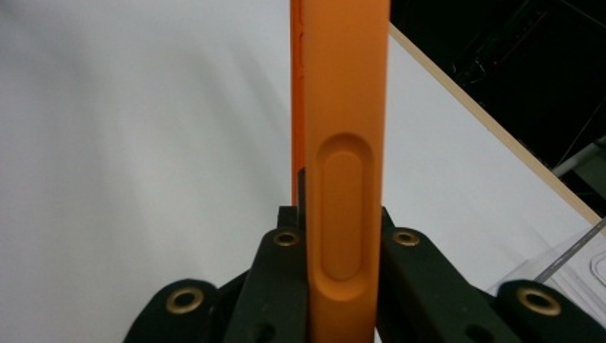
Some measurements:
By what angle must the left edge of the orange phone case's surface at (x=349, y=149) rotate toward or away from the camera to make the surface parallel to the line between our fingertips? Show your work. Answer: Normal (right, down, forward): [-0.01, 0.29, -0.96]
Line between the fingertips: [1.00, 0.01, 0.01]
Result: Turn it 1° toward the camera.
